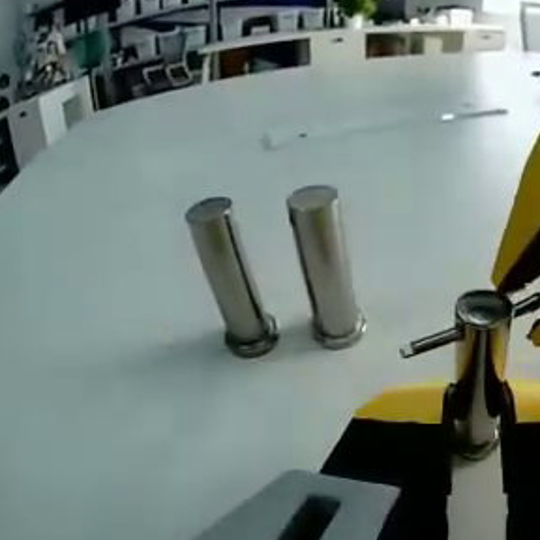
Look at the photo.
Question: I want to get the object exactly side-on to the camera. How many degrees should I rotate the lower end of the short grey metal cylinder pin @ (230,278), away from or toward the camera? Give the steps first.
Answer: Ends: lower (263,354); upper (203,200)
Axis, upper to lower (right, down, forward): x=0.26, y=0.79, z=0.55
Result: Turn it toward the camera by 34 deg.

